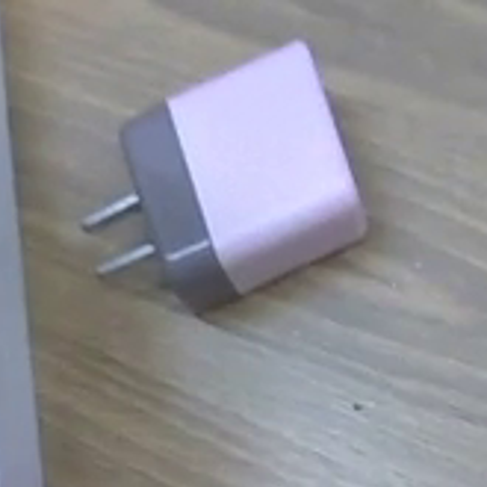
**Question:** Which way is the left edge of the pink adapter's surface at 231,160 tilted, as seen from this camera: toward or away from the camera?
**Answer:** Away from the camera

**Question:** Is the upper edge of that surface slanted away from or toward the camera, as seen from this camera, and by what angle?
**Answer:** 23° away from the camera

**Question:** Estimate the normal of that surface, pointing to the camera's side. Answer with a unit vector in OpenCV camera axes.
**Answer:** (-0.20, -0.33, -0.92)

